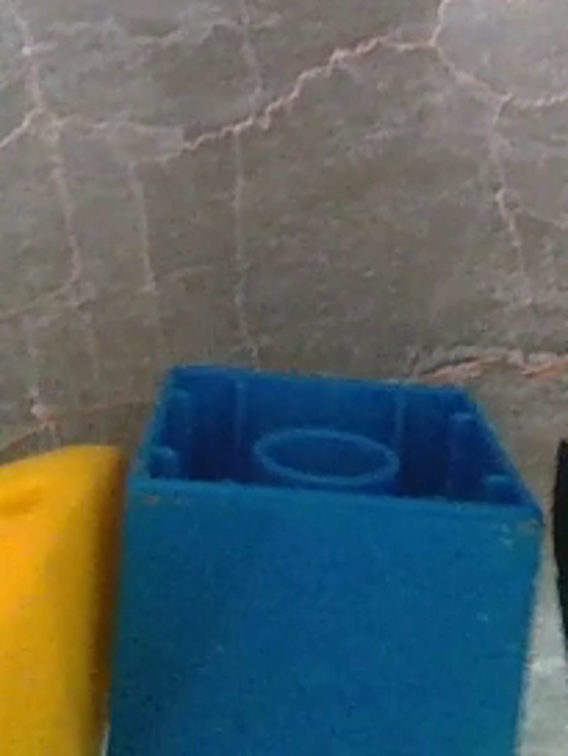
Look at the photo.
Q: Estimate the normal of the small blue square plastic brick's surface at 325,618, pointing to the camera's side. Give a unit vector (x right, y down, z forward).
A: (-0.05, 0.27, -0.96)
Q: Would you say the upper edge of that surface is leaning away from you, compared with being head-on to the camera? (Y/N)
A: N
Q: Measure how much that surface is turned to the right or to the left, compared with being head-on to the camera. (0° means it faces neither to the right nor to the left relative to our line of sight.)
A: Left by 1 degree.
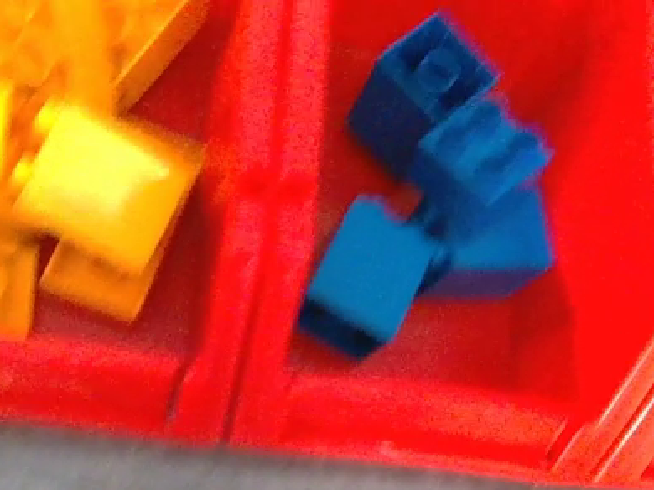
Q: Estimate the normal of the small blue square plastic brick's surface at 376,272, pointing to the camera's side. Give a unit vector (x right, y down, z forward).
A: (0.30, -0.39, -0.87)
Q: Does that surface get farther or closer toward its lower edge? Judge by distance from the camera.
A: Closer.
